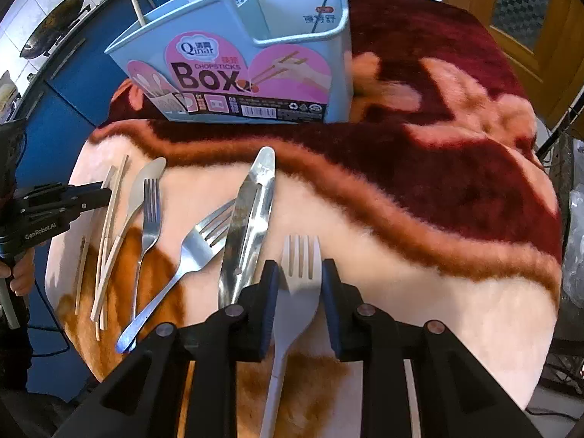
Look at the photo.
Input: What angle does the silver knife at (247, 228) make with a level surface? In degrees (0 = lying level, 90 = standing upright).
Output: 1°
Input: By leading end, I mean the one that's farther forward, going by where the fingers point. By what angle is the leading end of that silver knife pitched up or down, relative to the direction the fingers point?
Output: 58° up
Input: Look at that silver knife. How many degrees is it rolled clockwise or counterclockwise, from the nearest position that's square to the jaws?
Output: 14° clockwise
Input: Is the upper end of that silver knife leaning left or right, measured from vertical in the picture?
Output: right
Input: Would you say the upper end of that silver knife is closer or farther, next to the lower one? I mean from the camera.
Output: farther
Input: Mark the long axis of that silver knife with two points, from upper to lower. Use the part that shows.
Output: (270, 147) and (227, 310)
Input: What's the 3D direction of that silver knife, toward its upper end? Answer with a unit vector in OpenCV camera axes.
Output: (0.22, -0.95, 0.24)
